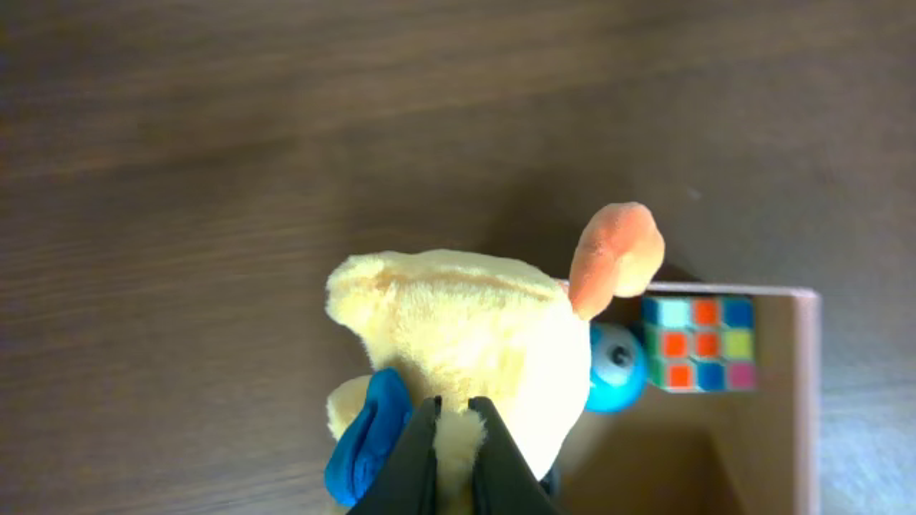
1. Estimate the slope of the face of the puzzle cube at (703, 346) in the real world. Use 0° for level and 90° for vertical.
2°
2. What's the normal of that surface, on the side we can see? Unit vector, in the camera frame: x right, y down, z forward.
[-0.03, -0.01, -1.00]
